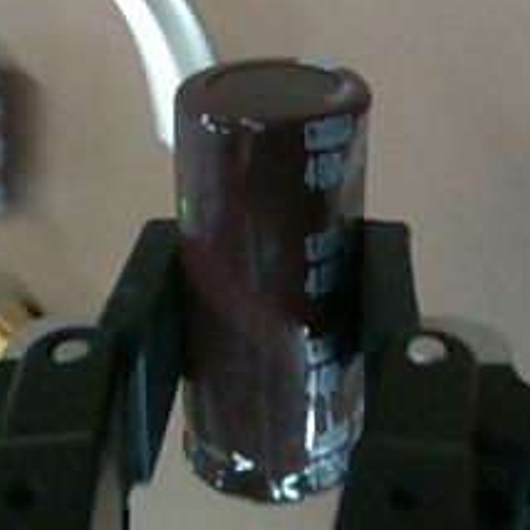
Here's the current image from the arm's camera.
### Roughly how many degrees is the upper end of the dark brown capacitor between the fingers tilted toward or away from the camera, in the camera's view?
toward by 28 degrees

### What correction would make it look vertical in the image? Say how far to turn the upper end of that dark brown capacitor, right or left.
0 degrees

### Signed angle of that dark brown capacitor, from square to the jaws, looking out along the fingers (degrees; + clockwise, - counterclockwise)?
2

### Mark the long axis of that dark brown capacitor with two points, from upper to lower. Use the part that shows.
<270, 60> and <271, 501>

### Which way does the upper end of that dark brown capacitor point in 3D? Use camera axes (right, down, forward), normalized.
x=-0.01, y=-0.90, z=-0.45

